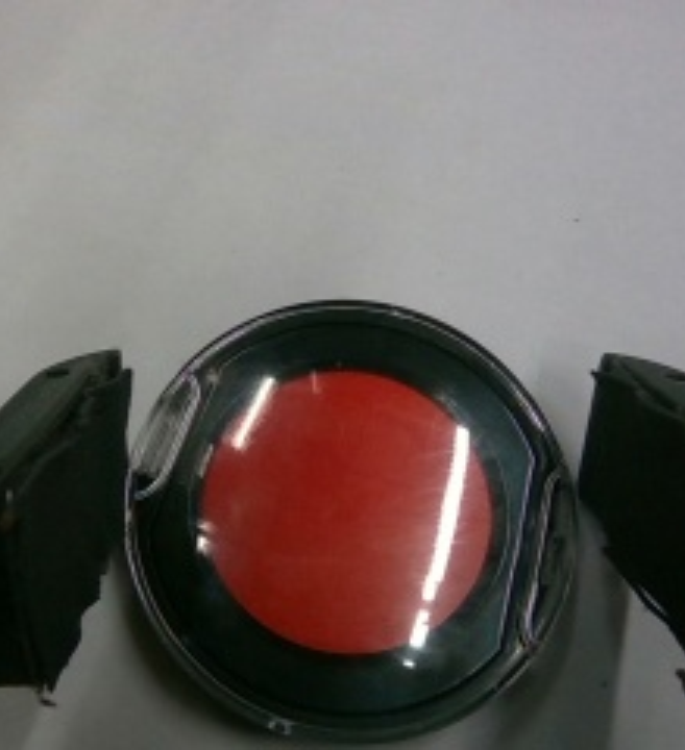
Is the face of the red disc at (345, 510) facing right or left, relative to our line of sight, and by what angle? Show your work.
Normal (right, down, forward): x=0.09, y=-0.41, z=-0.91
Result: Right by 6 deg.
